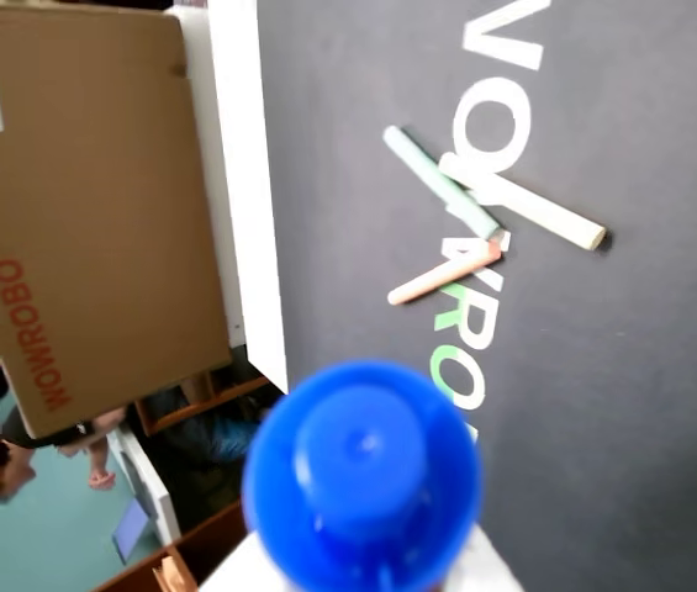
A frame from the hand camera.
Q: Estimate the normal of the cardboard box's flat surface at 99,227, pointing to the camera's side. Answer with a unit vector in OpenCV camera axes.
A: (0.64, 0.34, -0.69)
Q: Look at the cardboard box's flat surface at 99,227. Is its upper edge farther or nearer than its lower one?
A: Nearer
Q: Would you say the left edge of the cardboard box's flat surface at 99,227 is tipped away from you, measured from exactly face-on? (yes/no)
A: No
